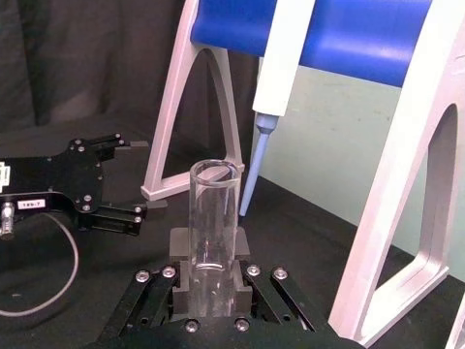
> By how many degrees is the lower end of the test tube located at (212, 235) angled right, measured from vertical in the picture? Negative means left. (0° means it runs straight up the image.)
-2
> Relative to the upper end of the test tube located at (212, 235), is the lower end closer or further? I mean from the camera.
further
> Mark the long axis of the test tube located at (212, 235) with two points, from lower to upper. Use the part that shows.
(210, 318) and (215, 160)
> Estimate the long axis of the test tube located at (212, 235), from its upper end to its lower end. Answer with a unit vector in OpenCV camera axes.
(-0.05, 0.92, 0.38)
